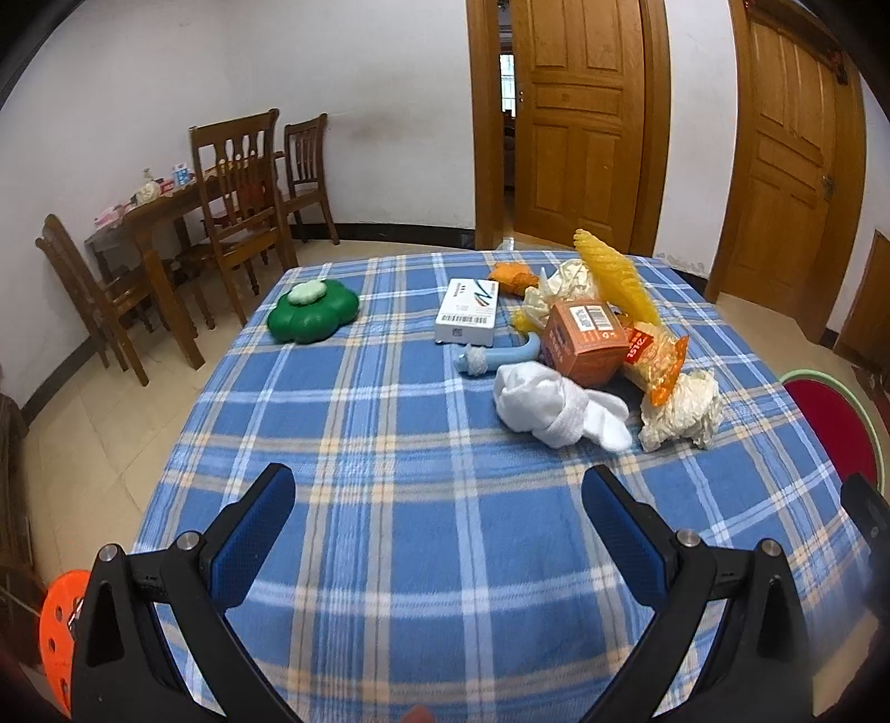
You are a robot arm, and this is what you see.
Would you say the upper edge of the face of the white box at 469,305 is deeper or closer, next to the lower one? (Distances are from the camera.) Deeper
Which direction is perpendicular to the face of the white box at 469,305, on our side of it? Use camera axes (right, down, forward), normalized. (-0.03, -0.78, -0.63)
